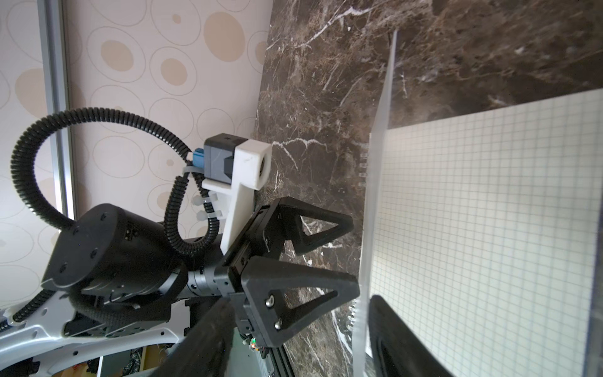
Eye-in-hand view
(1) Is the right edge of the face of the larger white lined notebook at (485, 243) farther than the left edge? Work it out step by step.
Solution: Normal (right, down, forward): [-0.86, -0.06, -0.50]
Result: No
